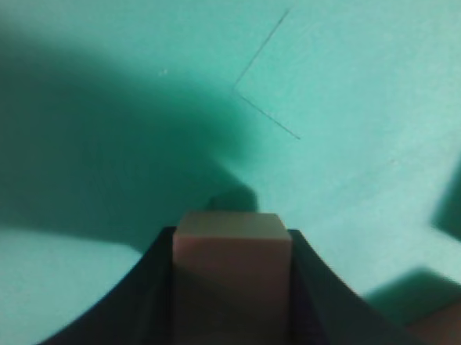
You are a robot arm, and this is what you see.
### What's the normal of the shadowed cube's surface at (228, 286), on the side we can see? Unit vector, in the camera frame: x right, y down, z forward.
[-0.02, 0.20, -0.98]

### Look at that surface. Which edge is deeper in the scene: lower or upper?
Lower.

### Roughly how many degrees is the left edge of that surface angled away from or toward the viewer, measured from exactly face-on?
Away by 1°.

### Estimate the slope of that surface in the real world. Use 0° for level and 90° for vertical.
9°.

